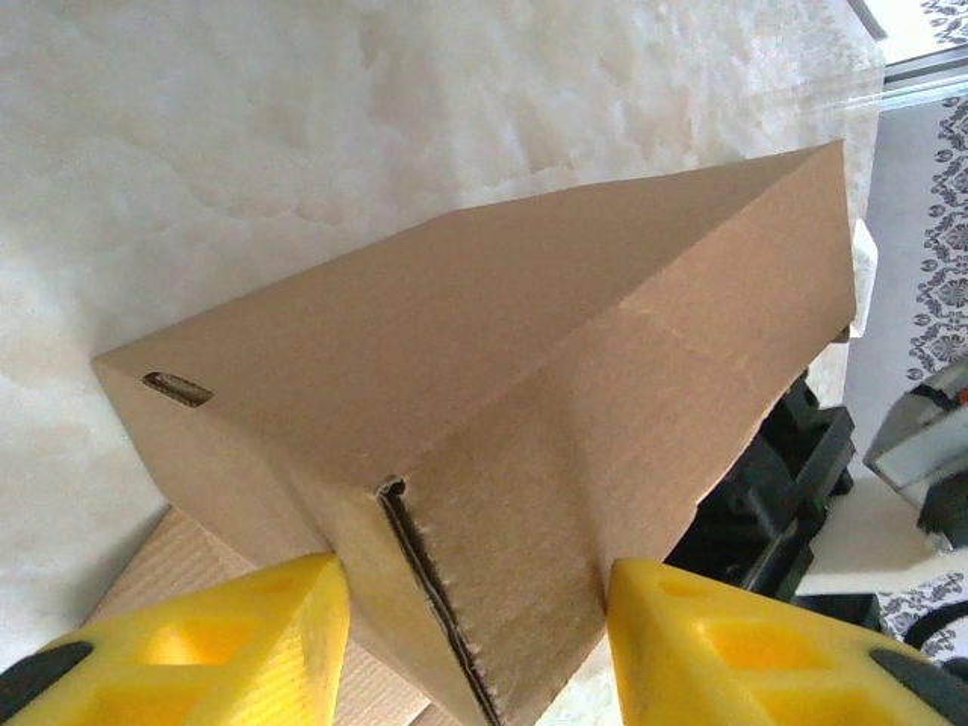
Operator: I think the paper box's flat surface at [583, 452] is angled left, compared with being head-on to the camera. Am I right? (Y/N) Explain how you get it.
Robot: Normal (right, down, forward): (0.65, 0.02, -0.76)
Result: N
